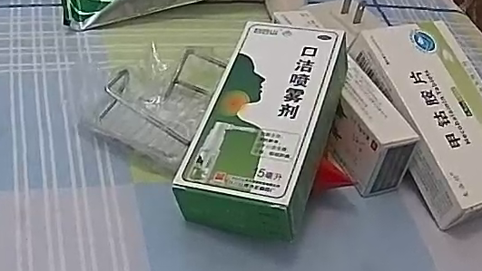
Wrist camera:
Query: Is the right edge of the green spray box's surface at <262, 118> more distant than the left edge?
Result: no
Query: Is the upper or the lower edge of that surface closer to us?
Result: lower
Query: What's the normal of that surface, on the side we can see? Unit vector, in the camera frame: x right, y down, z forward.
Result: [-0.16, -0.64, -0.75]
